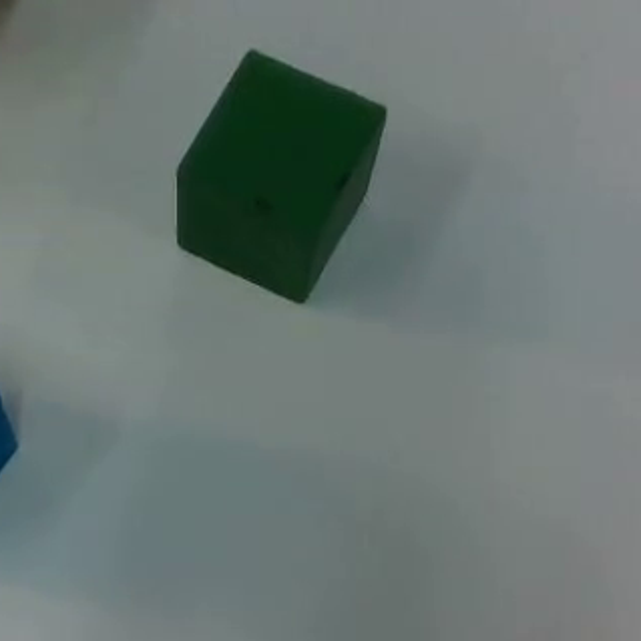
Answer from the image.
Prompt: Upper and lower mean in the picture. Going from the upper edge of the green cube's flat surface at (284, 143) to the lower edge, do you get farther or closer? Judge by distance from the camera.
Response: closer

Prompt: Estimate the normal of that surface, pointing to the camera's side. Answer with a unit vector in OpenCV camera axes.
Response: (0.04, -0.41, -0.91)

